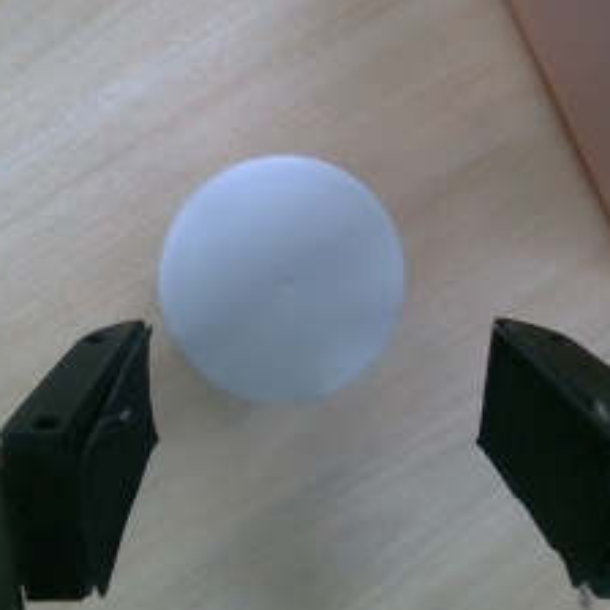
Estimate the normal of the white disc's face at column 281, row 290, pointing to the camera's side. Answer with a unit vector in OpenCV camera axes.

x=0.21, y=0.16, z=-0.97

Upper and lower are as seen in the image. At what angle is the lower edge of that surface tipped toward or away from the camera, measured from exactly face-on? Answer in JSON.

{"direction": "away", "degrees": 8}

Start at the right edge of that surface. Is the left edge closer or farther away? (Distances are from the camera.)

Closer.

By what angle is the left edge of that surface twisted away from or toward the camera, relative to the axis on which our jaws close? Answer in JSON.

{"direction": "toward", "degrees": 8}

